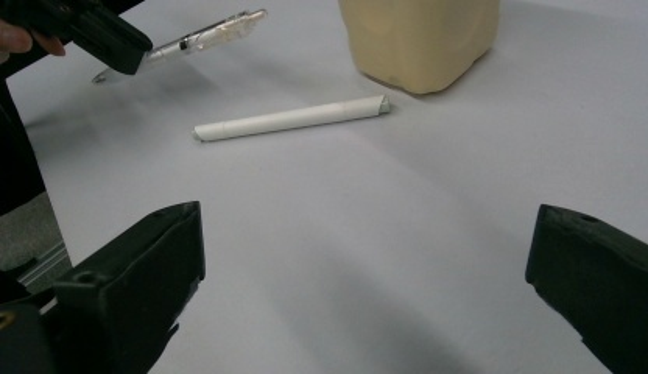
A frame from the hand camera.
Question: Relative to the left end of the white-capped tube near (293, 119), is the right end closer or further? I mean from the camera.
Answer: closer

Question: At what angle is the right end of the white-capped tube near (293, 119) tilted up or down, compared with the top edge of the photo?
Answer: up by 9°

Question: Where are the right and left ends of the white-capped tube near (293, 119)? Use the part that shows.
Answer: (388, 104) and (193, 135)

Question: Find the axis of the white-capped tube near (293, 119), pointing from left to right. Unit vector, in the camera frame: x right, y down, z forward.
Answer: [0.96, -0.10, -0.28]

